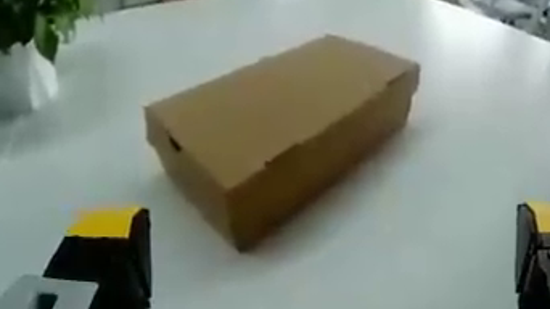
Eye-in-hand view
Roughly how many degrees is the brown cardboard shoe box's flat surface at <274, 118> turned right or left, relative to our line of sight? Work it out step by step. Normal (right, down, forward): [-0.05, -0.76, -0.65]
Result: 4° left
